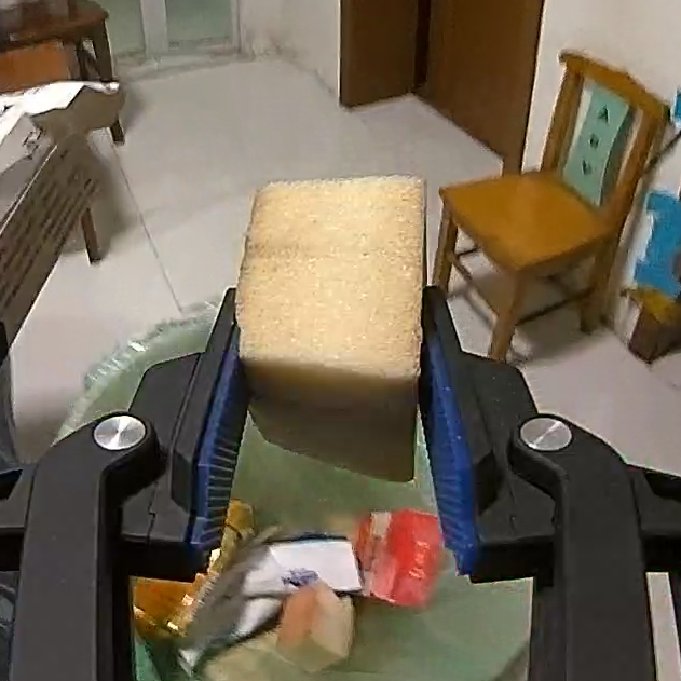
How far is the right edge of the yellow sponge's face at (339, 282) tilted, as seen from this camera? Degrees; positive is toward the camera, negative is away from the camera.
6
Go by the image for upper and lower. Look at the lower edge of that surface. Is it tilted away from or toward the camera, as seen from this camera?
Toward
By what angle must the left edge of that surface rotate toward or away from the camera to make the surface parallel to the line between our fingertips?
Turn it 6° toward the camera
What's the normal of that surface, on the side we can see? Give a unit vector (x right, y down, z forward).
[-0.08, -0.45, -0.89]
